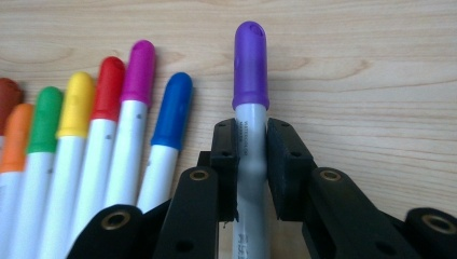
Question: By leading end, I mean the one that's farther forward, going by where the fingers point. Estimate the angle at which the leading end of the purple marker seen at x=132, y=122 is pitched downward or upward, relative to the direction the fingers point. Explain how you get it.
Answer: Ends: upper x=146, y=40; lower x=117, y=206
Axis, lower to upper (right, down, forward): x=0.03, y=-0.95, z=0.32
Fingers: x=-0.01, y=-0.31, z=0.95
Result: 53 degrees upward

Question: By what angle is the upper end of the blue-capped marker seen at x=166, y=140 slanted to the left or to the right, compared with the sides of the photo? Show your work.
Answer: Ends: upper x=182, y=72; lower x=149, y=212
Result: 13 degrees to the right

